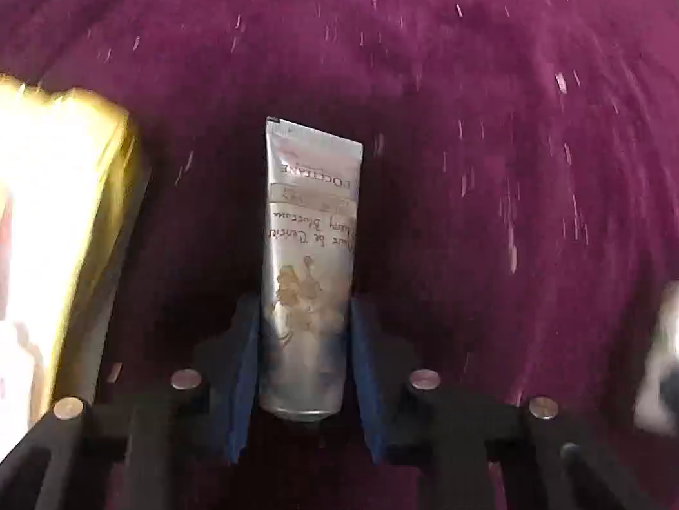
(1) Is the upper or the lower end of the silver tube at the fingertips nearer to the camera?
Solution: Lower.
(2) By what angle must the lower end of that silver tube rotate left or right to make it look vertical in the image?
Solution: Turn it right by 1 degree.
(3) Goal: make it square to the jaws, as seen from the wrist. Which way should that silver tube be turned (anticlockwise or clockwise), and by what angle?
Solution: Turn it anticlockwise by 1 degree.
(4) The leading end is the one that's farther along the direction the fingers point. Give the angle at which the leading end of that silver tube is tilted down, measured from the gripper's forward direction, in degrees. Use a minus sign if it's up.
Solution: -55
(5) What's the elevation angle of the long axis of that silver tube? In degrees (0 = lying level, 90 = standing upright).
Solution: 2 degrees.
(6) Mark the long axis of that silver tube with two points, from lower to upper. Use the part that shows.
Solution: <305, 421> and <310, 119>
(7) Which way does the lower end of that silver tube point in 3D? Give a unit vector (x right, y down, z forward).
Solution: (0.01, 0.98, -0.21)
